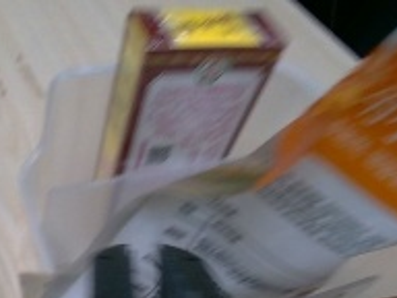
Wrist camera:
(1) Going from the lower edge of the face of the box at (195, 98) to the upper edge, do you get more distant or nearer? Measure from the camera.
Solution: Nearer
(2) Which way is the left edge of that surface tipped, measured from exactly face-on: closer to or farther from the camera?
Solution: Closer
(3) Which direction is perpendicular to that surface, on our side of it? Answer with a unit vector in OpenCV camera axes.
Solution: (0.44, 0.67, -0.59)
